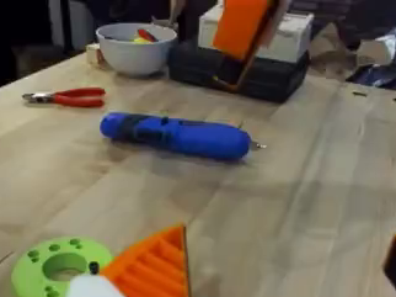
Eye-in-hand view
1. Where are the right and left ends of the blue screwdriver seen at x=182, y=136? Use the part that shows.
x=263, y=150 and x=101, y=122
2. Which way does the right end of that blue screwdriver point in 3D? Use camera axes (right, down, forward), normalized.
x=0.96, y=0.17, z=-0.23
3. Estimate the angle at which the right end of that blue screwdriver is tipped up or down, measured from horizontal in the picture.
10° down.
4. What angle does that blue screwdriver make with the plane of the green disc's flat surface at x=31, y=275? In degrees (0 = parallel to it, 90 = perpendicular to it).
1°.
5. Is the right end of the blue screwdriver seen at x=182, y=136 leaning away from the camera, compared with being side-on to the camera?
No.
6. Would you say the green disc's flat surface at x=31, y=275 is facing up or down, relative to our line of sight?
Up.
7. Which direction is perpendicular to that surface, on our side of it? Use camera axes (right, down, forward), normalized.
x=0.06, y=-0.89, z=-0.46
